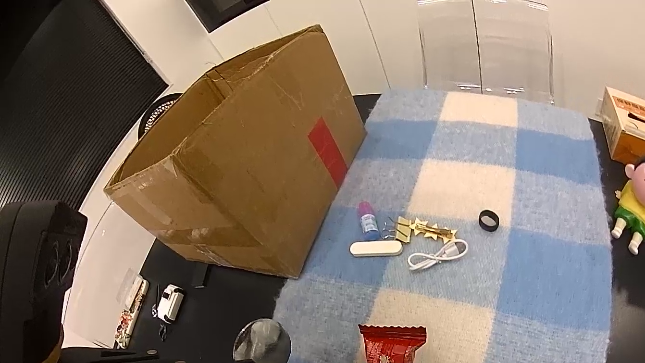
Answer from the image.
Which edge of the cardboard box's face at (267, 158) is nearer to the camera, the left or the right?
Left.
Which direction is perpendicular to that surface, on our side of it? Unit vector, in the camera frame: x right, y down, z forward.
(0.83, 0.01, -0.56)
